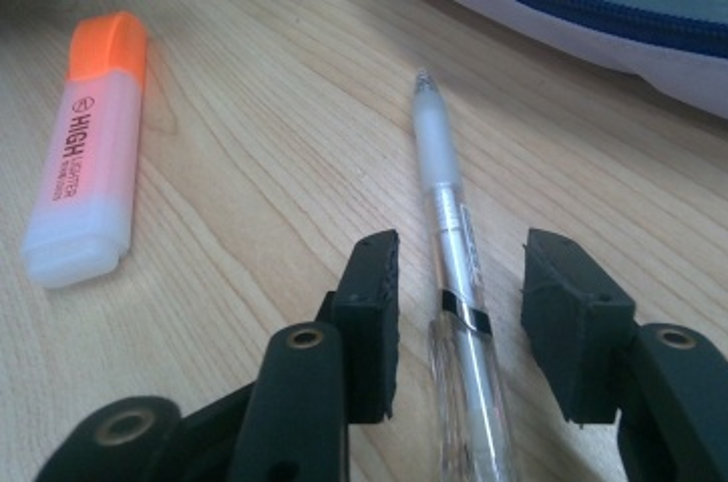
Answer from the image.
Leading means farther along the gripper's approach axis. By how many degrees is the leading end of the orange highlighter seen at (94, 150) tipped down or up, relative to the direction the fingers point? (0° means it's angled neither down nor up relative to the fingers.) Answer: 39° up
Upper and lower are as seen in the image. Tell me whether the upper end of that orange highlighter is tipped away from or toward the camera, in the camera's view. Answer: Away from the camera
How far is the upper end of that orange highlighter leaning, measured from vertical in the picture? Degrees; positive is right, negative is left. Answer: 10
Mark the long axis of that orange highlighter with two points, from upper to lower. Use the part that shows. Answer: (118, 9) and (71, 287)
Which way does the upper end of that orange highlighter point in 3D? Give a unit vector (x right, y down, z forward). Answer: x=-0.20, y=-0.81, z=0.55
